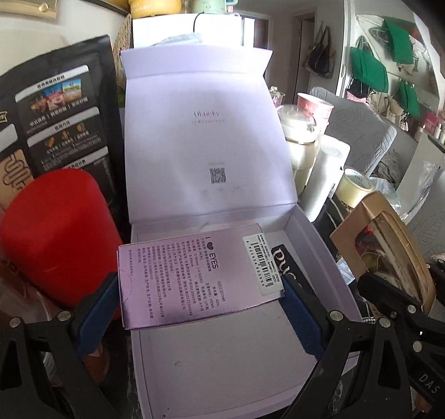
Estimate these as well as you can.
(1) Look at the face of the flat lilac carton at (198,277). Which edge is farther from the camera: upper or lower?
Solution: Upper
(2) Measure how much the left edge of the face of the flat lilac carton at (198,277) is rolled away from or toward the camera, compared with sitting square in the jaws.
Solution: 0 degrees
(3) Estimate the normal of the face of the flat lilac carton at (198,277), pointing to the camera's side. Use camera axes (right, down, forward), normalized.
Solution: x=0.12, y=-0.56, z=-0.82
